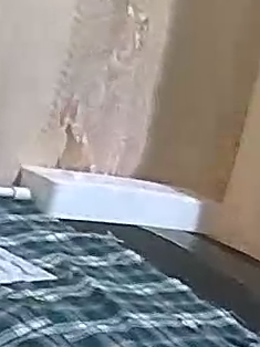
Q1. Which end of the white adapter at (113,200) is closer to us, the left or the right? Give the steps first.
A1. Ends: right (208,217); left (17,189)
Axis, left to right (right, down, forward): [0.73, 0.10, 0.67]
Result: left

